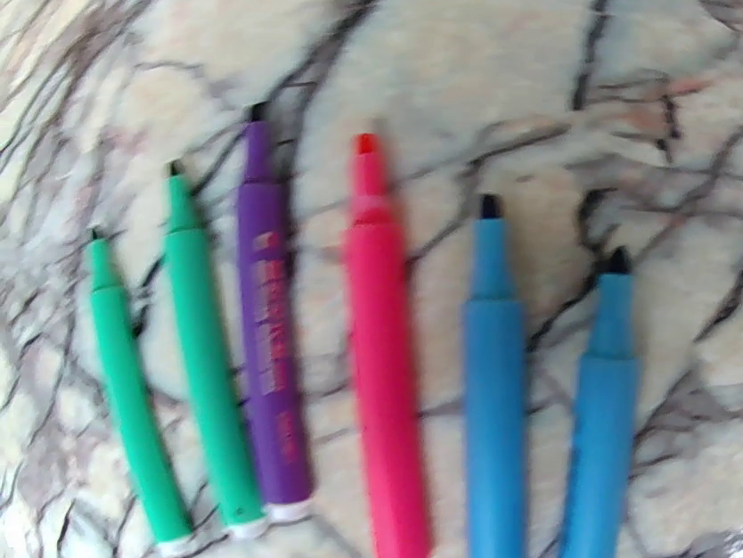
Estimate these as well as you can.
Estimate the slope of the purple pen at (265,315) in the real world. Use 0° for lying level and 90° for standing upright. 0°
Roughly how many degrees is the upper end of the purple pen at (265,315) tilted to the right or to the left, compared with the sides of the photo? Left by 4°
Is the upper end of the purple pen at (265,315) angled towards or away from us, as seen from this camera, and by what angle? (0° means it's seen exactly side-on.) 0°
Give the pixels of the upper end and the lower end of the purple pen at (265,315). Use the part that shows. (260,112) and (291,516)
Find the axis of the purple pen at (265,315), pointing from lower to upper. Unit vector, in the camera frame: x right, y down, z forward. x=-0.07, y=-1.00, z=0.05
